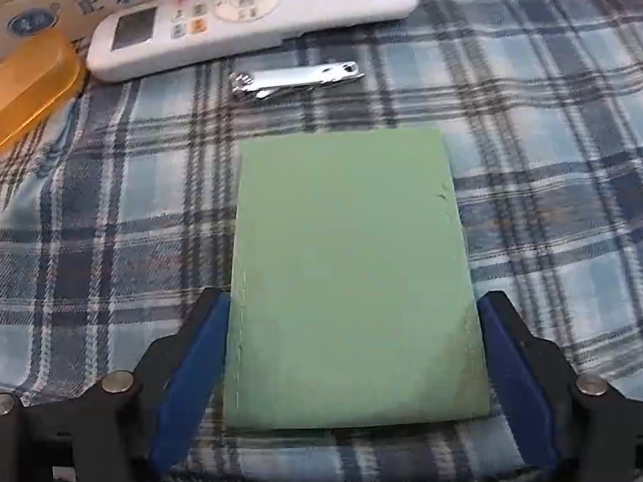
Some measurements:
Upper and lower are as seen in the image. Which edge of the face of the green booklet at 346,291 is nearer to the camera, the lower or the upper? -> lower
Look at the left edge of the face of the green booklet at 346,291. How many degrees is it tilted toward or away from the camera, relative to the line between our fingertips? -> away by 1°
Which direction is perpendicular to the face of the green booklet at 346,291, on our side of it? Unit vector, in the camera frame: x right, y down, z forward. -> [-0.07, -0.42, -0.90]
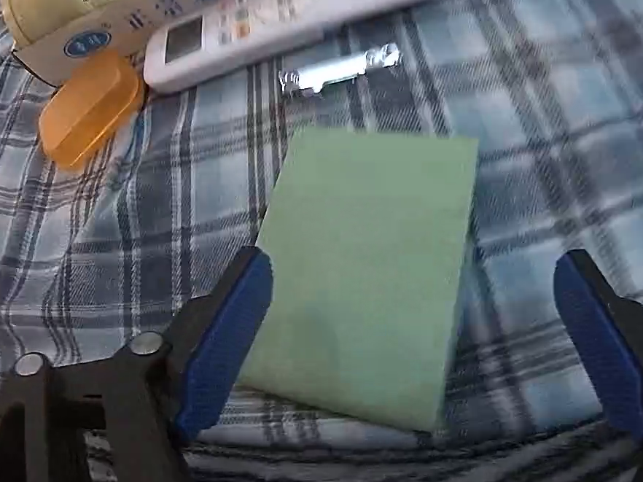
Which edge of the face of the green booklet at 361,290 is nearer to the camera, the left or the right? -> right
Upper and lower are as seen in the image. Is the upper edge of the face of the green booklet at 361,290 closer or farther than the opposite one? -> farther
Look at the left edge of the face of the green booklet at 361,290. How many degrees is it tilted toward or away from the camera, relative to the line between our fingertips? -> away by 8°
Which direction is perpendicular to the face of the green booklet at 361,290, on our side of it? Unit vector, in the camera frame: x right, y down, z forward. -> [-0.29, -0.35, -0.89]
